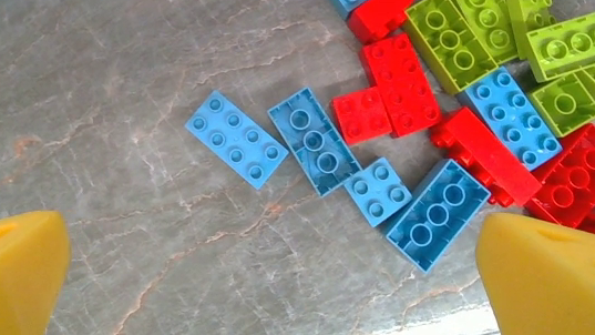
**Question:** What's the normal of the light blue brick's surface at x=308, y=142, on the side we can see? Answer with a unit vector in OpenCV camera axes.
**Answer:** [0.03, 0.02, -1.00]

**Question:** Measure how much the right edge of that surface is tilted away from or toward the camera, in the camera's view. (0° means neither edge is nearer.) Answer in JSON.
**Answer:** {"direction": "away", "degrees": 3}

